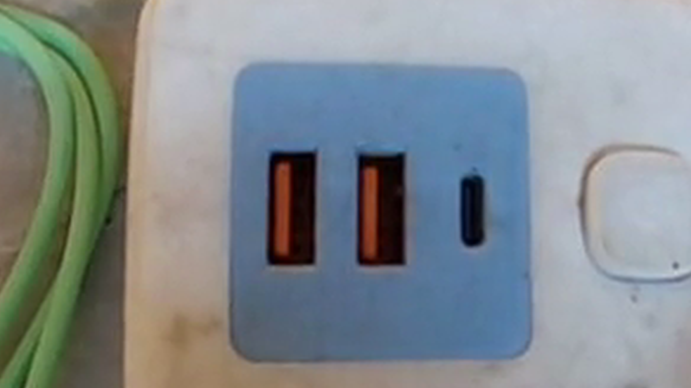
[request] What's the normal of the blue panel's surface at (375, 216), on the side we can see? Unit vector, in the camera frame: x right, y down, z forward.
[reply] x=0.07, y=-0.22, z=-0.97
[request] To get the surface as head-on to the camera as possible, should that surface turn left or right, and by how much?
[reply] turn it 6° left
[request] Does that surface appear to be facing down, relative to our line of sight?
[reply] no
